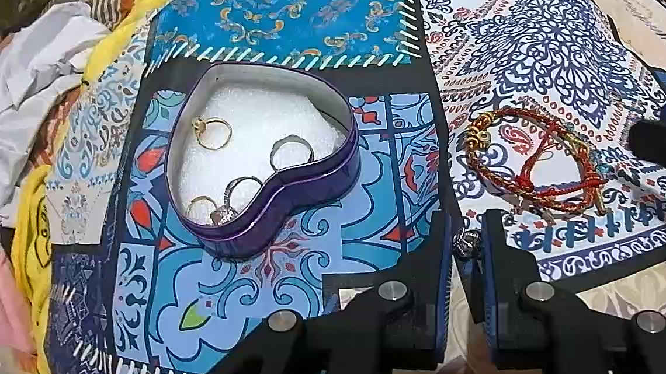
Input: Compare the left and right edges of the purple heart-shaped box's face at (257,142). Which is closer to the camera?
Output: Right.
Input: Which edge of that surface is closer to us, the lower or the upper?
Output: Lower.
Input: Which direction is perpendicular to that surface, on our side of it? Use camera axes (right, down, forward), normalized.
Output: (-0.12, -0.54, -0.84)
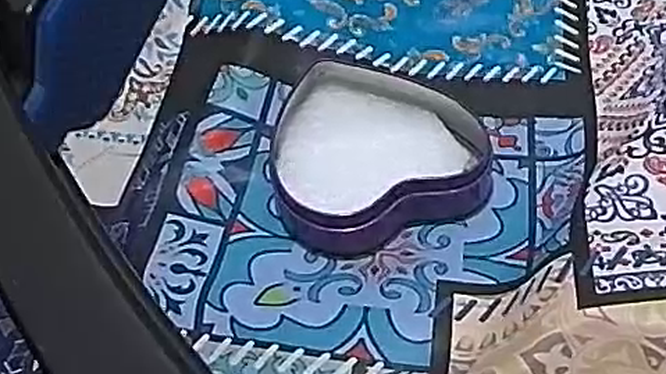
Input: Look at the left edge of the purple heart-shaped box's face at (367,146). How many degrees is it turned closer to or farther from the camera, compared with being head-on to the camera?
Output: Farther by 5 degrees.
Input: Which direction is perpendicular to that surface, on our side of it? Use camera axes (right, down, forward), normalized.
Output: (-0.09, -0.65, -0.75)
